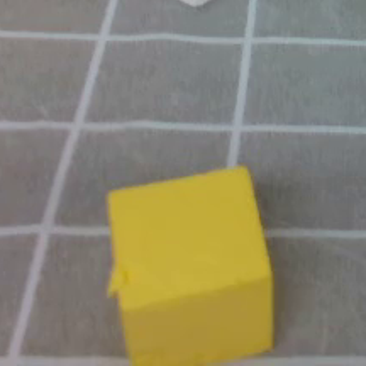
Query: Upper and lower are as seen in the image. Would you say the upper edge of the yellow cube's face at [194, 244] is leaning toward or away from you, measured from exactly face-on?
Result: away
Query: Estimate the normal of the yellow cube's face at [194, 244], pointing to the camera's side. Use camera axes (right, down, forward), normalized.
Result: x=-0.06, y=-0.60, z=-0.80
